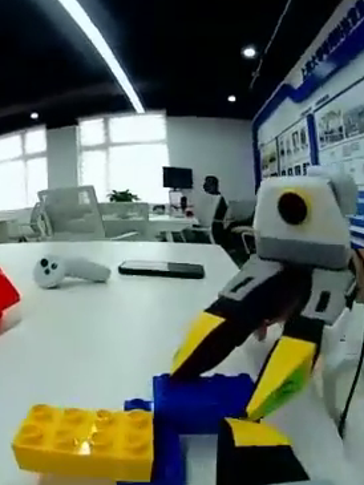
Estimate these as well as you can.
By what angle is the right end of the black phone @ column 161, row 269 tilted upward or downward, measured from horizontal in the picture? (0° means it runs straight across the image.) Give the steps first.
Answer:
Ends: right column 204, row 271; left column 118, row 266
Result: 3° downward
